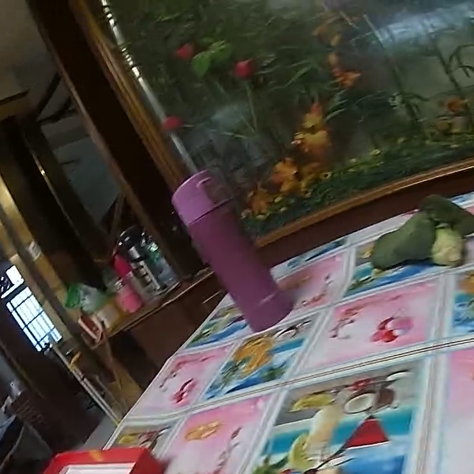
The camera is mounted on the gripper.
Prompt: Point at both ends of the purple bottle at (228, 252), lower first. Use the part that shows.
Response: (274, 324) and (184, 180)

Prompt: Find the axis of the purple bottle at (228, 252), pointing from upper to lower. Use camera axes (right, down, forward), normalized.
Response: x=0.52, y=0.84, z=0.13

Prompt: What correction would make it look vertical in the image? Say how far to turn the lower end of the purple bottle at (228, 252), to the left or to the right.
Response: Turn it left by 32°

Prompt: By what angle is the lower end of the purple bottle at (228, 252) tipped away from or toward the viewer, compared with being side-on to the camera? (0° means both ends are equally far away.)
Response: Away by 9°

